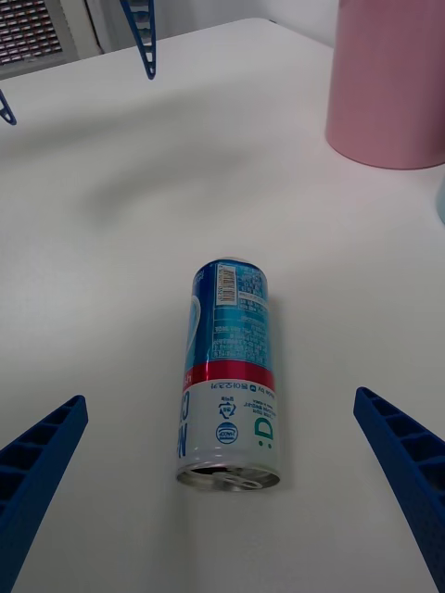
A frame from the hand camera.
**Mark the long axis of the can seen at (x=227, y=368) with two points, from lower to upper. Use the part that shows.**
(x=222, y=490) and (x=232, y=258)

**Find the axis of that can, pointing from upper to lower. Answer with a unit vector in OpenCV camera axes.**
(-0.05, 0.78, -0.62)

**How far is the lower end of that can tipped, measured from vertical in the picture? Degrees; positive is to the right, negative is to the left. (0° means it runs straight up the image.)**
-3

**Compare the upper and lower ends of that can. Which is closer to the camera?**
Lower

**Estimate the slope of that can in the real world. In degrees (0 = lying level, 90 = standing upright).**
1 degree

